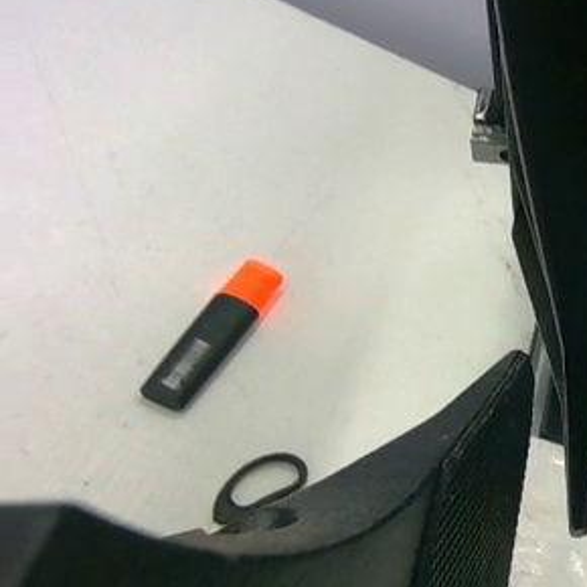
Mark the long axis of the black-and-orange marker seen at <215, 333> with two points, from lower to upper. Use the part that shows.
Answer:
<157, 404> and <270, 266>
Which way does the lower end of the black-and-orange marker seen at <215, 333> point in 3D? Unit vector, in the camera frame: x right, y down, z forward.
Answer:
[-0.47, 0.68, -0.56]
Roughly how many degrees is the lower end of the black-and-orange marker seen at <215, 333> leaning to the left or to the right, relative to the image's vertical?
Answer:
39° to the left.
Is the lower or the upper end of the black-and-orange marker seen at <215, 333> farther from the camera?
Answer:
The upper end.
